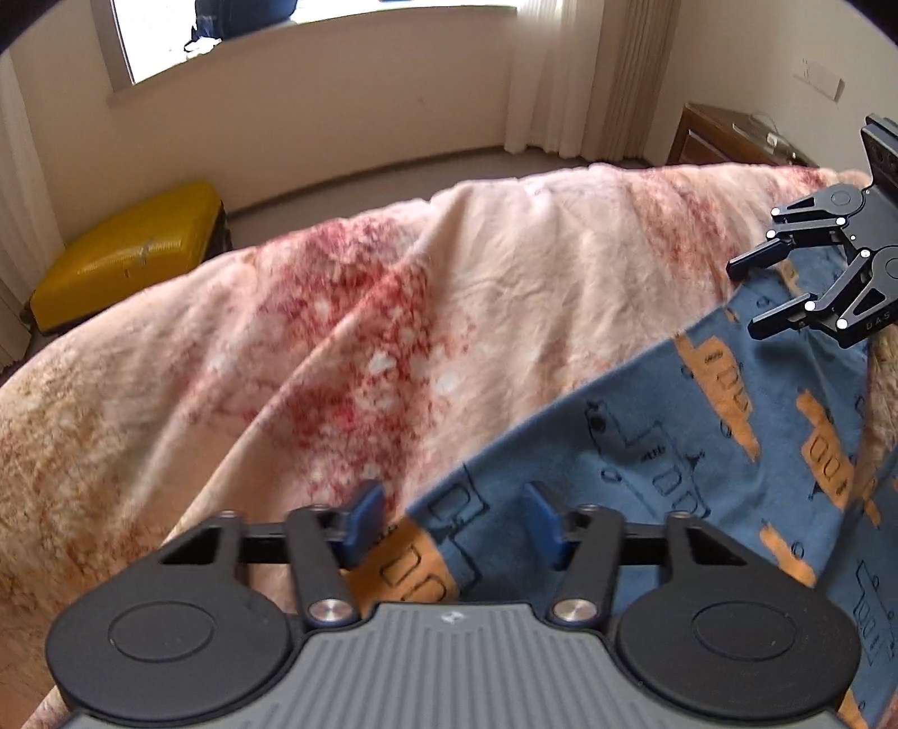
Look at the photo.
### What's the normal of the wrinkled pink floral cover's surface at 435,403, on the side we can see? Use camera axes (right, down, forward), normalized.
x=0.09, y=-0.50, z=-0.86

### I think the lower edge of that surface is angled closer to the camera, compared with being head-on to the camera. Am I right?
yep

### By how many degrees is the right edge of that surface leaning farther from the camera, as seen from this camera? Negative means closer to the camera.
4

